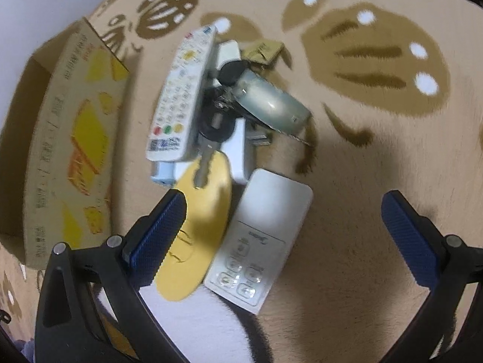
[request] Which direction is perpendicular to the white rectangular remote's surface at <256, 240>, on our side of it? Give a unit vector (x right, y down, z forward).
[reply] (-0.34, -0.22, -0.91)
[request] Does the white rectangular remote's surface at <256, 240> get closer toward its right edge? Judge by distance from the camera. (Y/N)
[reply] Y
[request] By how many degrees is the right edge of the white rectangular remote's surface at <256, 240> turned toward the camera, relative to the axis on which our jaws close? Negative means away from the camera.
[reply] 10
